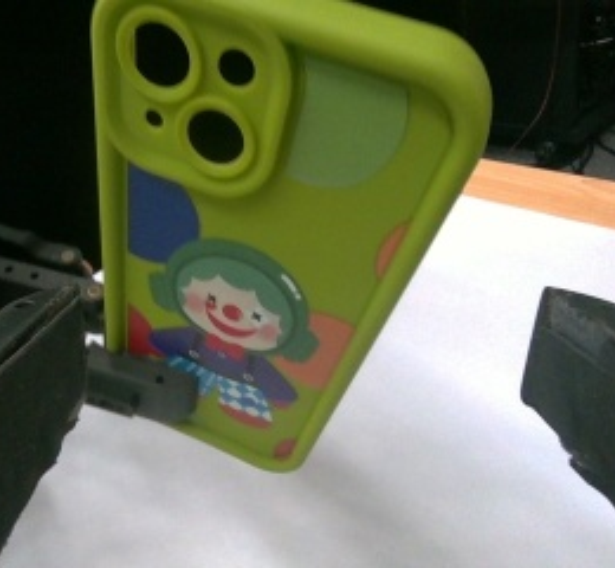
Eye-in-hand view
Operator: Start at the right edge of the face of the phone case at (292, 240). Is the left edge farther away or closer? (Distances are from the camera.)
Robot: farther away
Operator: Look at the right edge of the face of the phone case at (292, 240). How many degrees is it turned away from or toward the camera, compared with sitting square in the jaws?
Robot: 20° toward
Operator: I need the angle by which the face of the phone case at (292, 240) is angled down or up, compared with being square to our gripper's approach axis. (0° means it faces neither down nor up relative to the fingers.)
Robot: 26° down
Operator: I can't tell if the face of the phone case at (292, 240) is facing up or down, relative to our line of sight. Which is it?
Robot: down
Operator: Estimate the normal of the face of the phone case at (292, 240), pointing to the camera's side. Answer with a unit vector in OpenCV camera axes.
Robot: (-0.27, 0.65, -0.71)
